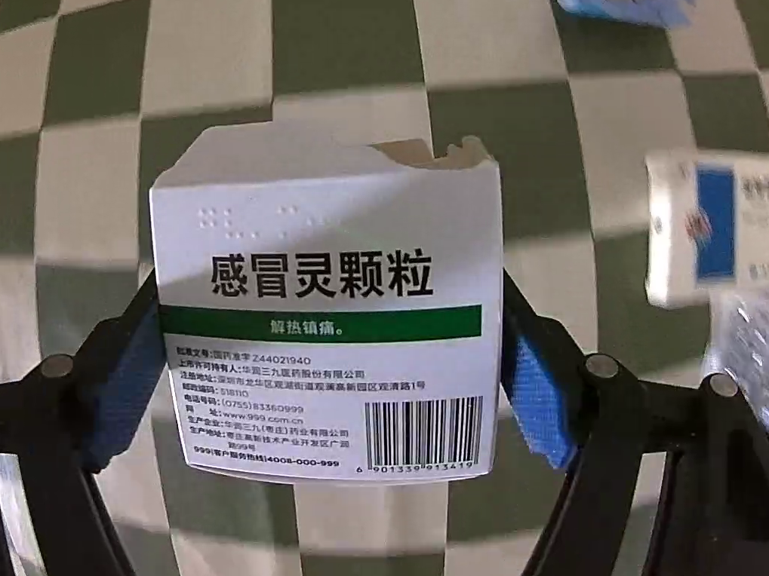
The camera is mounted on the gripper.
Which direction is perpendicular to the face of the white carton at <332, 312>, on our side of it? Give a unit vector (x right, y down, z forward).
[-0.01, 0.23, -0.97]
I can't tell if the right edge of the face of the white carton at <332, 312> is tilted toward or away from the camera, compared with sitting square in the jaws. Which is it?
toward
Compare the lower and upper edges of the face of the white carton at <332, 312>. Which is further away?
lower
